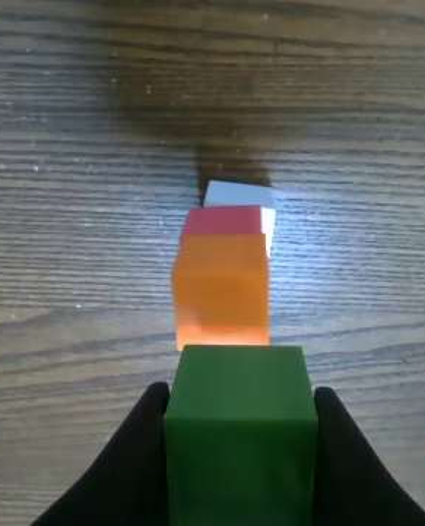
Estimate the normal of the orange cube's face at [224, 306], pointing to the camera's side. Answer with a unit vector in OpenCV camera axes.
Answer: x=-0.12, y=0.34, z=-0.93
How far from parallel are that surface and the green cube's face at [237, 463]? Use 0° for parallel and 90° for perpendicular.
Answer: 9°
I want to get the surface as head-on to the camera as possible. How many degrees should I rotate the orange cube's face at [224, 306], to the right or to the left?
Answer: turn it to the right by 6°
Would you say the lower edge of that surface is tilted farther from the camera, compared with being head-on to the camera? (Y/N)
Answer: Y
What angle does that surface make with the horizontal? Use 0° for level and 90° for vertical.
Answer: 6°
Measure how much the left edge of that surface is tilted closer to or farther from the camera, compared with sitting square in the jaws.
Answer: farther from the camera by 3°
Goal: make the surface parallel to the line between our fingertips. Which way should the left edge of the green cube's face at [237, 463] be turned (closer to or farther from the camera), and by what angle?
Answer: 0°
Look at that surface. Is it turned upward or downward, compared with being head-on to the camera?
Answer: downward
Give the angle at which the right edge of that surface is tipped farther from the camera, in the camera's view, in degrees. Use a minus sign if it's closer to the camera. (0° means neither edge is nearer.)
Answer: -1
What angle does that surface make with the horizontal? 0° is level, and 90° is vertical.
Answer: 14°
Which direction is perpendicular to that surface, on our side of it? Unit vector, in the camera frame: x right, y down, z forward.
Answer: x=-0.06, y=0.20, z=-0.98
